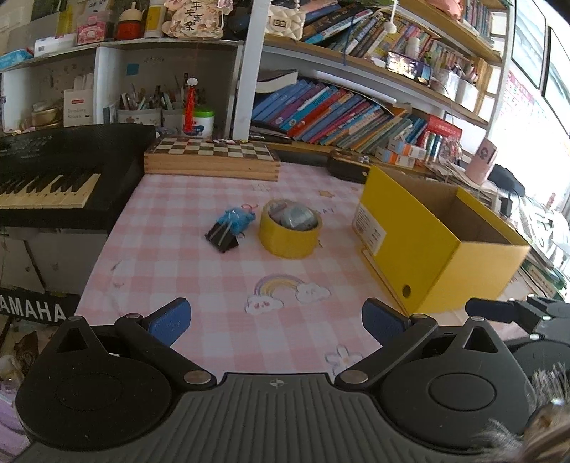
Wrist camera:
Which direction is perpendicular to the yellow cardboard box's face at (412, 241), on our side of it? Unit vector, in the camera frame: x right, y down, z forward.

(-0.96, -0.07, -0.27)

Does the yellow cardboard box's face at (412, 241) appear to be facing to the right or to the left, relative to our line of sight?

Left.

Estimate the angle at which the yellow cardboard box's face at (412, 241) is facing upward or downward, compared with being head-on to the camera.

Up by 4°.

